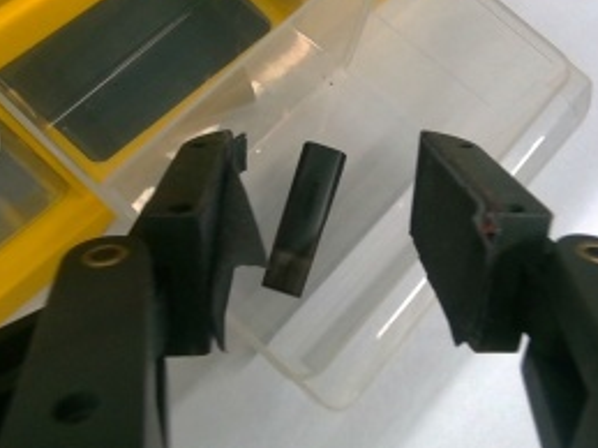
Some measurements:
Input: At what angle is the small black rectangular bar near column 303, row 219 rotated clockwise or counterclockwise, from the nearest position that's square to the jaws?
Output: CW by 21 degrees
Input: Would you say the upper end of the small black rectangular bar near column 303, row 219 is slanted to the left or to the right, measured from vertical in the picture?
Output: Right
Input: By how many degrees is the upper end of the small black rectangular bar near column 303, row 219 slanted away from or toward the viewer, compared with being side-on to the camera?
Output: Away by 11 degrees
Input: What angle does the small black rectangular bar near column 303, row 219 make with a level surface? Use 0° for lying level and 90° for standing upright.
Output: 5 degrees
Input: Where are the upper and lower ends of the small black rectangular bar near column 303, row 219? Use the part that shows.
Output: column 327, row 147 and column 279, row 291
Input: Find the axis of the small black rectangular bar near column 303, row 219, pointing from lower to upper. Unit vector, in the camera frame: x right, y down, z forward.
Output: (0.31, -0.93, 0.18)
